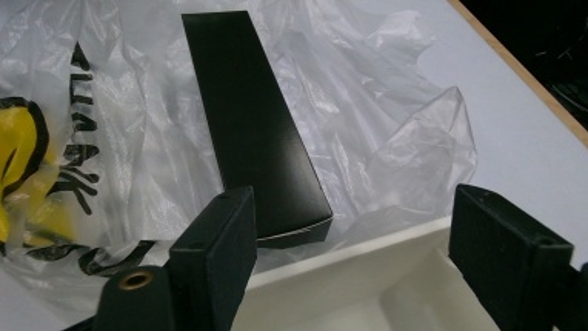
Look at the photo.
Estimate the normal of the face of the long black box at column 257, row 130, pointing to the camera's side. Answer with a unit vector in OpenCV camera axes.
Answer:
[0.08, -0.58, -0.81]
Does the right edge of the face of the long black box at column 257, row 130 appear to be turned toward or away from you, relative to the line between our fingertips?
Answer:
away from me
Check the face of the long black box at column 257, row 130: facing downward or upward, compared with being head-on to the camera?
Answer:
upward
